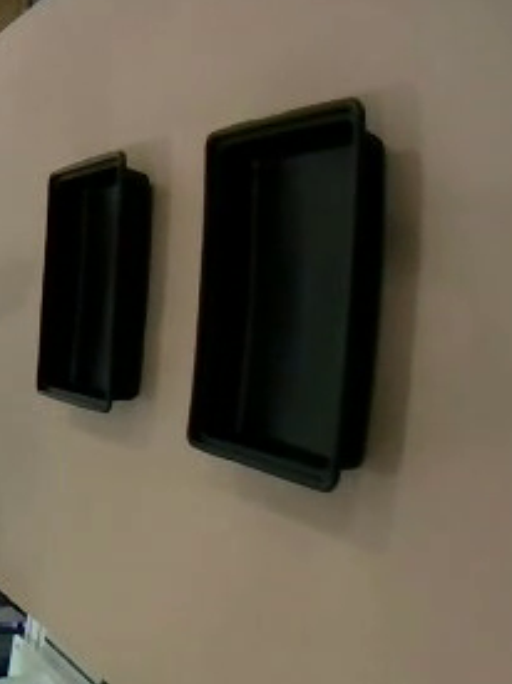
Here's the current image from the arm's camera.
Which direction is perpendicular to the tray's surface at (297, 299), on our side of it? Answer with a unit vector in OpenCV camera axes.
x=-0.78, y=-0.11, z=-0.61
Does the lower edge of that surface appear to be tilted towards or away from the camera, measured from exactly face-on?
Towards the camera
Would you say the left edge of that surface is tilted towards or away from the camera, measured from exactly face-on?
Away from the camera
